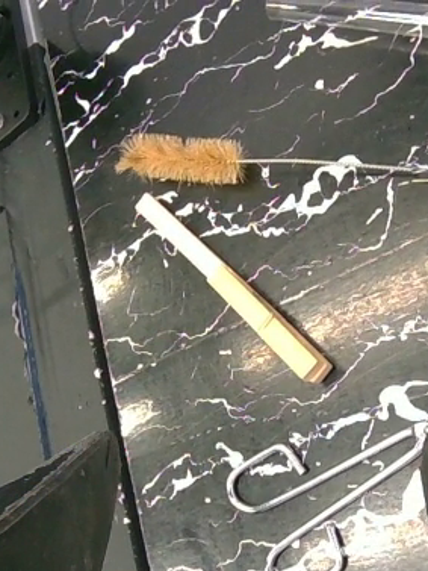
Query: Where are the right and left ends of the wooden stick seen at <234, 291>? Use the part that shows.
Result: <323, 378> and <140, 198>
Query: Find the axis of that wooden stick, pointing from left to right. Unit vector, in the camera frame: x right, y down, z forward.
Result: (0.53, 0.54, -0.66)
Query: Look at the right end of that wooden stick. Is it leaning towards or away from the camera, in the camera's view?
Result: Towards
